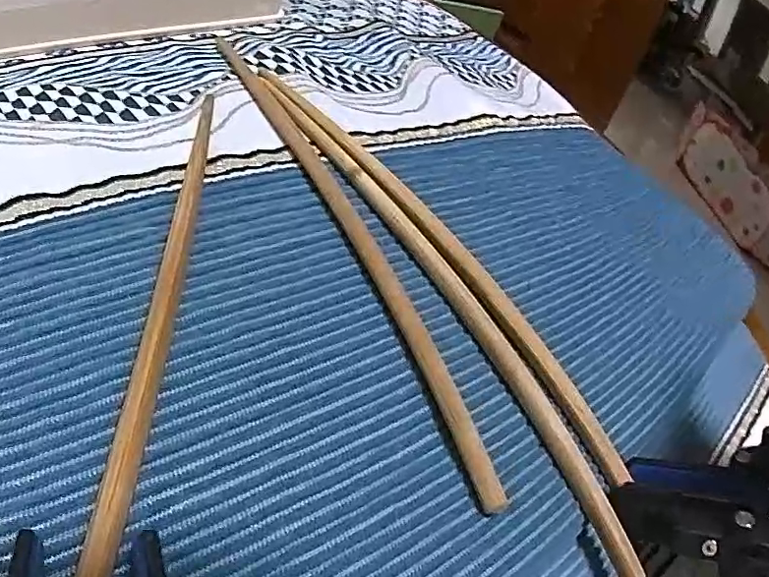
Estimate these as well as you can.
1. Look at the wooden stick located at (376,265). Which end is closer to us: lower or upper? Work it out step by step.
Ends: upper (217,39); lower (496,512)
Axis, lower to upper (right, down, forward): (-0.43, -0.74, 0.51)
Result: lower
